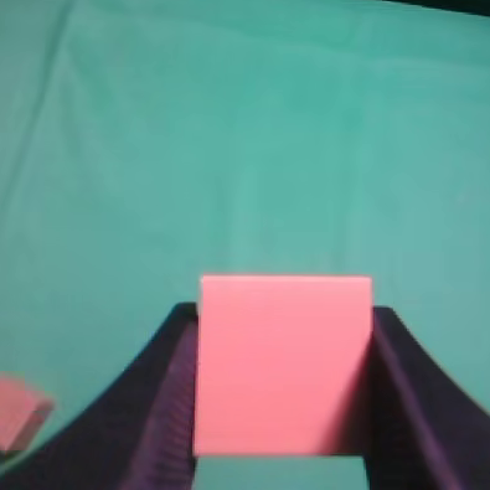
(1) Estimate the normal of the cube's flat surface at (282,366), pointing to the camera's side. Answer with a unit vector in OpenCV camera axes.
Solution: [-0.03, -0.08, -1.00]
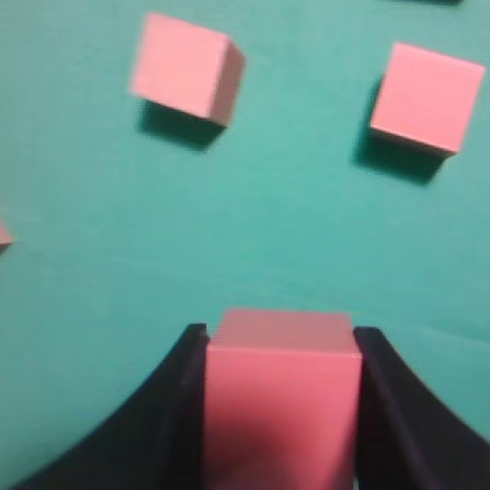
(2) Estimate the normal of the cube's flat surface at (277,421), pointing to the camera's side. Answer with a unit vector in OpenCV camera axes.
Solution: [-0.07, 0.13, -0.99]
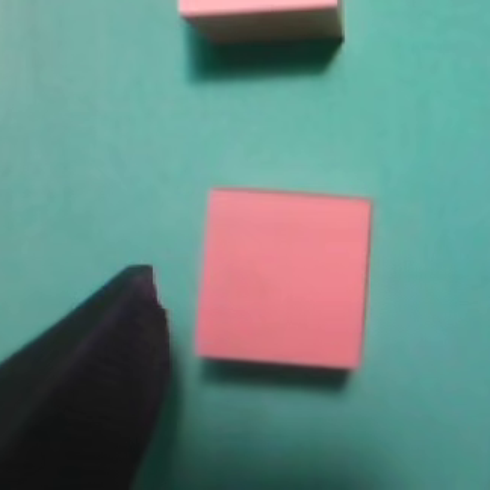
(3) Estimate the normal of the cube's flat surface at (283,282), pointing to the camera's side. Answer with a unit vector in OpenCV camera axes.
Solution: [-0.17, 0.12, -0.98]
